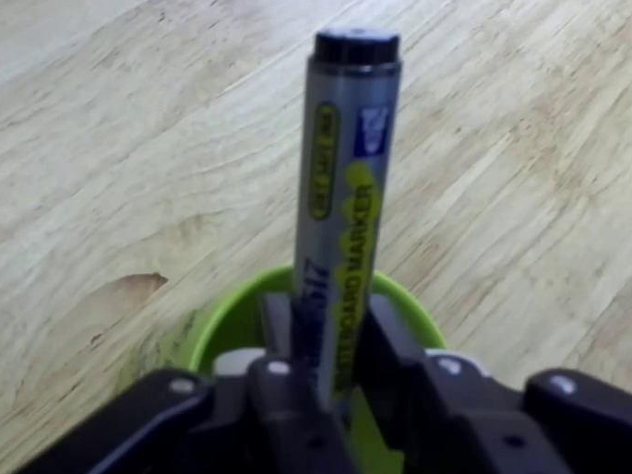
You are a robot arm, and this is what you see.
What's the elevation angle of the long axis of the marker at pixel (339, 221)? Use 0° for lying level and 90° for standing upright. 37°
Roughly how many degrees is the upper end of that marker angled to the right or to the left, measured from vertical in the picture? 8° right
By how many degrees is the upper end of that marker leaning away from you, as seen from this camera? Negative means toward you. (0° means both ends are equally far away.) -24
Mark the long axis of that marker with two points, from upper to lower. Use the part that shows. (365, 29) and (314, 404)
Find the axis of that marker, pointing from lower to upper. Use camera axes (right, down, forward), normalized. [0.11, -0.91, -0.40]
